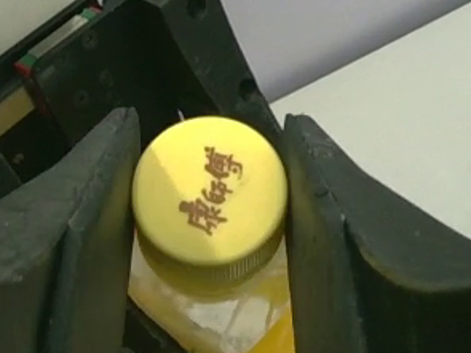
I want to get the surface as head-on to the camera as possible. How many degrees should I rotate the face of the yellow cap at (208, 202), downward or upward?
Turn it 19° down.
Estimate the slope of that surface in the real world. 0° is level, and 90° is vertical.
15°.
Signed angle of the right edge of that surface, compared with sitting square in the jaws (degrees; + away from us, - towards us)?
-4
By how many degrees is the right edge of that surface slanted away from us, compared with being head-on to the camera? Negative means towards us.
-5
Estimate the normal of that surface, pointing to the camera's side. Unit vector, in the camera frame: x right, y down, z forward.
(-0.05, -0.36, -0.93)
